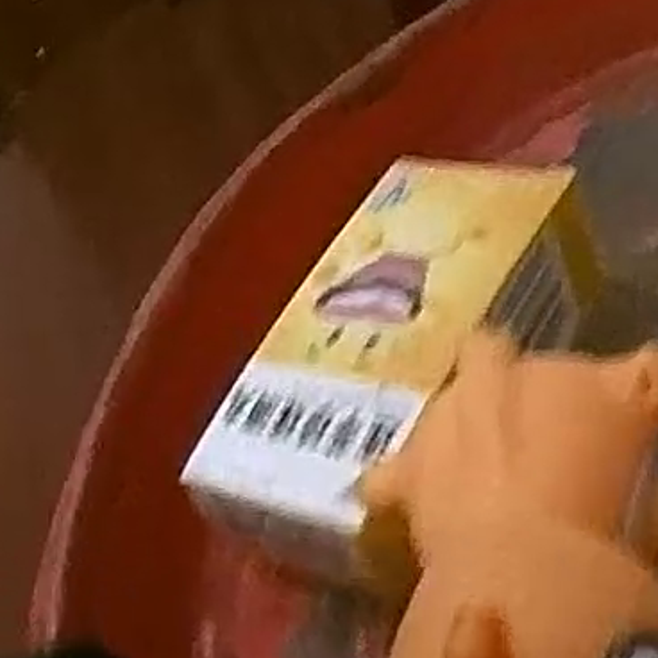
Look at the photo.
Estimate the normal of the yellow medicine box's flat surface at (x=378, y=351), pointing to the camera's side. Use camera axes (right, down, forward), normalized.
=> [-0.46, -0.68, -0.57]
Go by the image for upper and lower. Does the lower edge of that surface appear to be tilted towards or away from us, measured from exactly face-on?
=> Towards us.
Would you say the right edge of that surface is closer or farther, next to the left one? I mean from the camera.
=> Closer.
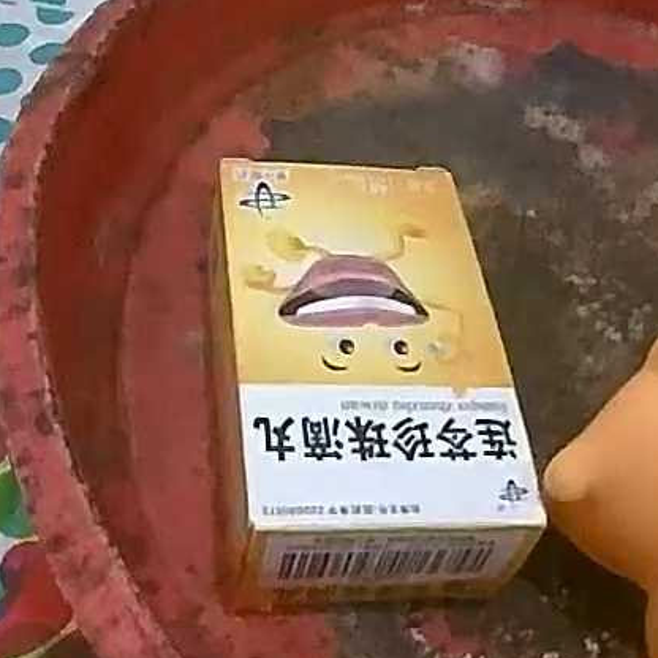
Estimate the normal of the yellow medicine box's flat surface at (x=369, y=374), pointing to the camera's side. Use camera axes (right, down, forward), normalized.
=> [0.17, -0.63, -0.76]
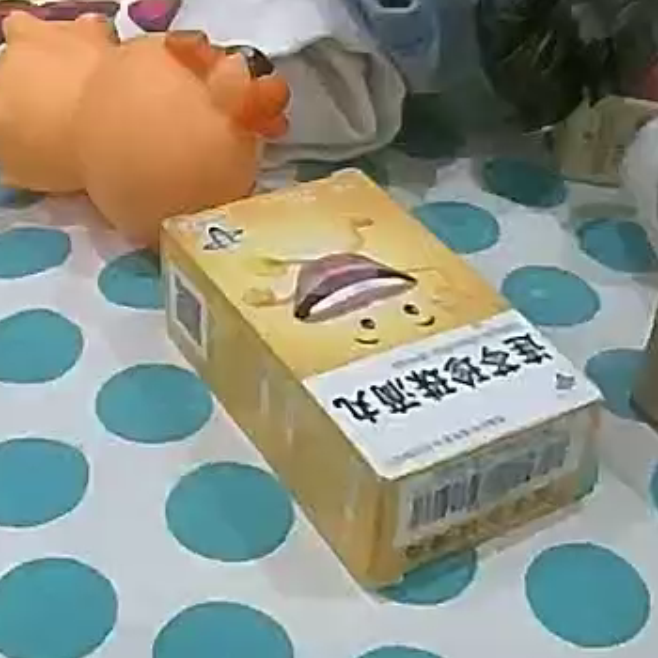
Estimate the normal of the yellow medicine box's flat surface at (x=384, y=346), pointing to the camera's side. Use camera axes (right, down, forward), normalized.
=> [0.07, -0.77, -0.63]
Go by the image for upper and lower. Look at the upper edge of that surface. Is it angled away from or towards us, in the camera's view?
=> Away from us.
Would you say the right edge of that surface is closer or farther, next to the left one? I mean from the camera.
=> Farther.
